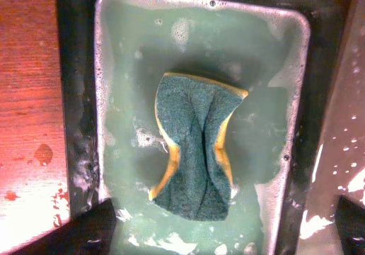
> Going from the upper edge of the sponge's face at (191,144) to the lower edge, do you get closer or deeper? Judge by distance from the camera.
Deeper
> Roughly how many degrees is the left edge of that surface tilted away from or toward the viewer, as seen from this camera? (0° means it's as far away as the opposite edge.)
Away by 3 deg
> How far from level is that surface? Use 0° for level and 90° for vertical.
2 deg
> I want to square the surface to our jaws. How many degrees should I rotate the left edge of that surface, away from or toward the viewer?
Turn it away from the viewer by 6 deg
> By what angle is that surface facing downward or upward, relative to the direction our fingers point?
Up by 15 deg
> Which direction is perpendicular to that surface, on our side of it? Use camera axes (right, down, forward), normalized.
(-0.08, 0.18, -0.98)
